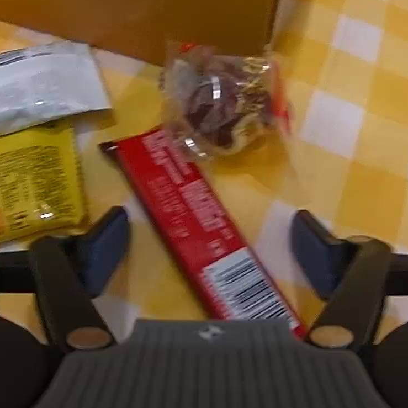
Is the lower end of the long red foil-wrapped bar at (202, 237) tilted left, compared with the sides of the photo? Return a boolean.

False

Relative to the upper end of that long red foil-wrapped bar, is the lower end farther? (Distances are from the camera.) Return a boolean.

False

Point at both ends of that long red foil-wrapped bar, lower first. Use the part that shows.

(280, 342) and (127, 127)

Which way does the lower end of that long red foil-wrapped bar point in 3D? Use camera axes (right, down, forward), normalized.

[0.55, 0.77, -0.31]

